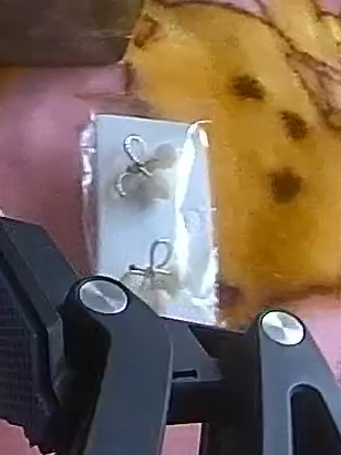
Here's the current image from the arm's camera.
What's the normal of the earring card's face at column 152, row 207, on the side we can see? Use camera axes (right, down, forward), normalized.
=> [0.30, -0.37, -0.88]
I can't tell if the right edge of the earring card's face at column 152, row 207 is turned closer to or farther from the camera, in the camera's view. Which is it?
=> Farther.
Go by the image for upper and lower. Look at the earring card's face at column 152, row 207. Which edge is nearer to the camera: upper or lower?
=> Lower.
